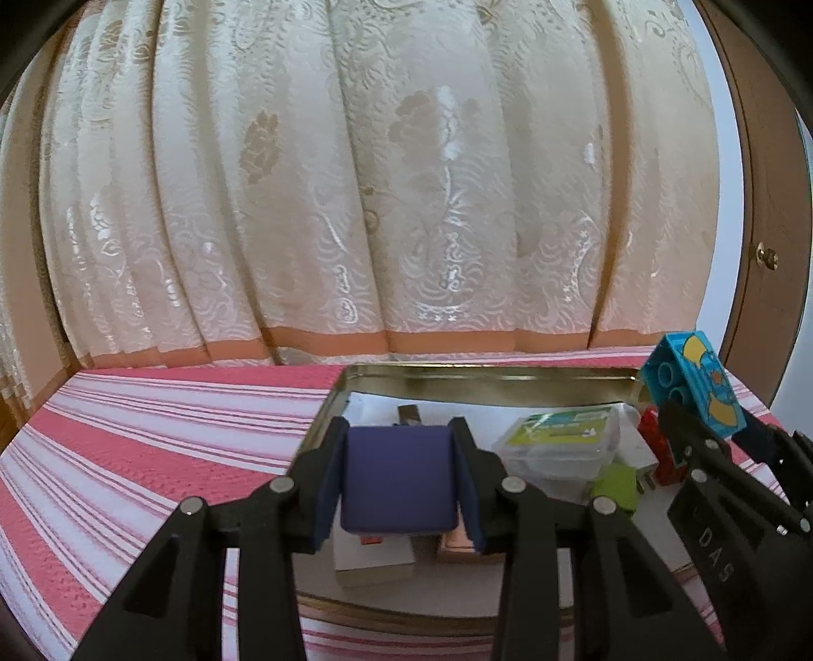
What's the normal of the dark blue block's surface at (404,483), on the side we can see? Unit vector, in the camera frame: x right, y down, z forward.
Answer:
[-0.03, -0.57, -0.82]
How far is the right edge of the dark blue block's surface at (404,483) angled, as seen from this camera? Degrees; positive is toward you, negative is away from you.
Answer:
2
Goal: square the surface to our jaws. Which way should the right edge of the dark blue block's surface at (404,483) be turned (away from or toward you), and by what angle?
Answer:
Turn it away from me by 4 degrees
